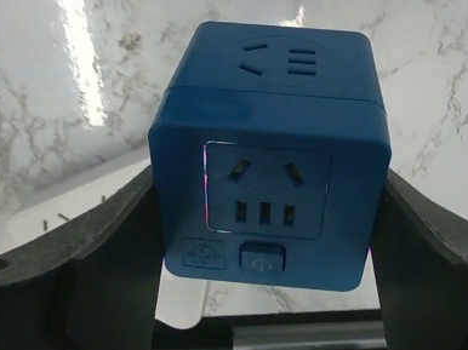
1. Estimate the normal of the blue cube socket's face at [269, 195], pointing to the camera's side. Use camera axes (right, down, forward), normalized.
(-0.12, 0.64, -0.76)
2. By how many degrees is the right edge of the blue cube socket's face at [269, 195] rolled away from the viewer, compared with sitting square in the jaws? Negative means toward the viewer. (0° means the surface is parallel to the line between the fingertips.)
-4
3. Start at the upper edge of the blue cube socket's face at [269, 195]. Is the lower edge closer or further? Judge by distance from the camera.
further
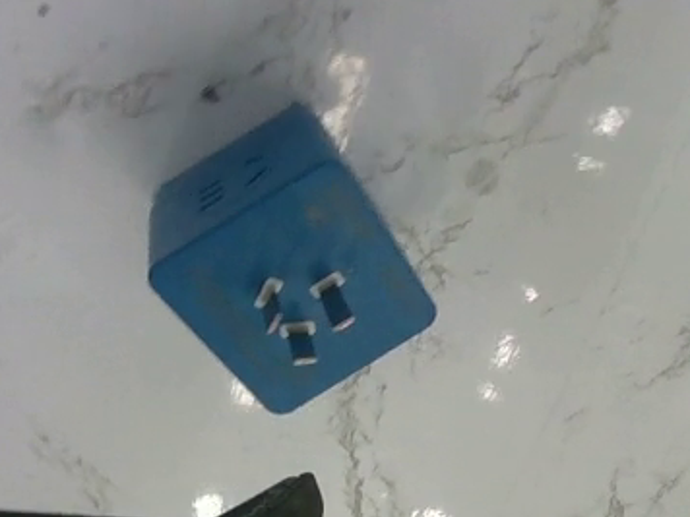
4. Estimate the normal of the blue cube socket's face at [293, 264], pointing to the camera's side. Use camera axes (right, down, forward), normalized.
(0.18, 0.39, -0.90)
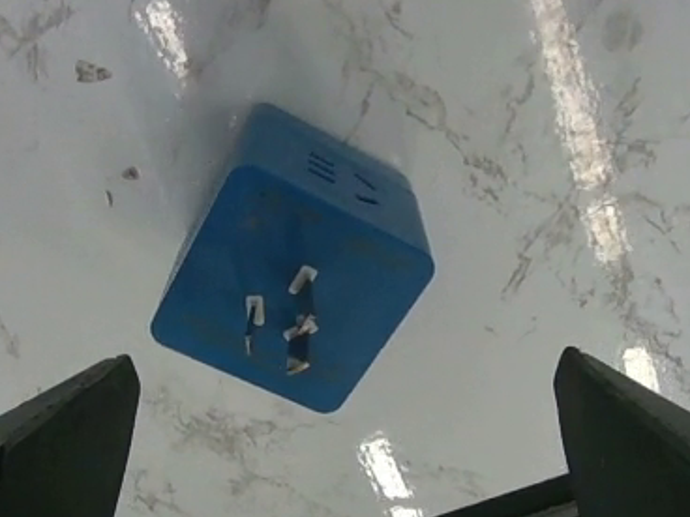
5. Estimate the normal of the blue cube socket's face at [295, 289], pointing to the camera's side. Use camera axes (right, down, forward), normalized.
(0.06, 0.42, -0.90)
